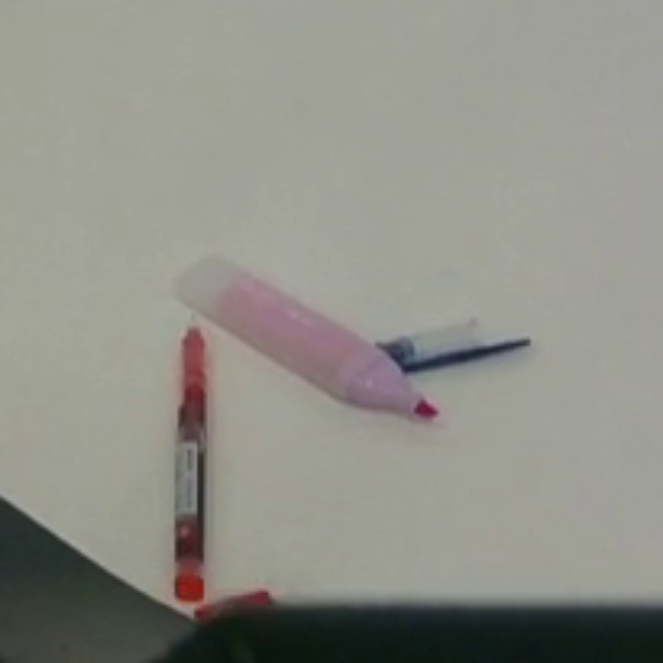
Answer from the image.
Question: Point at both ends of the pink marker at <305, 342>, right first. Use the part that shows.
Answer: <435, 417> and <184, 272>

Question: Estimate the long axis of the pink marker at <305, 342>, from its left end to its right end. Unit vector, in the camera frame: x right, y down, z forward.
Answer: (0.78, 0.47, -0.41)

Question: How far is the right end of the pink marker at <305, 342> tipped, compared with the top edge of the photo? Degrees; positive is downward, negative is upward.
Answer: 30

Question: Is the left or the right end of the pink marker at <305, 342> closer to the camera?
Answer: The right end

